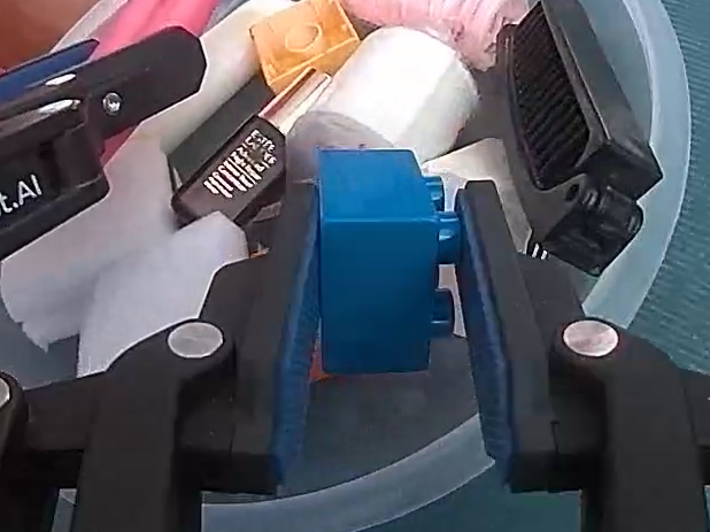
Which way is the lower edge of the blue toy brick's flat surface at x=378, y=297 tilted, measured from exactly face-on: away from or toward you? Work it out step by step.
Normal (right, down, forward): x=-0.01, y=0.55, z=-0.83
Result: away from me
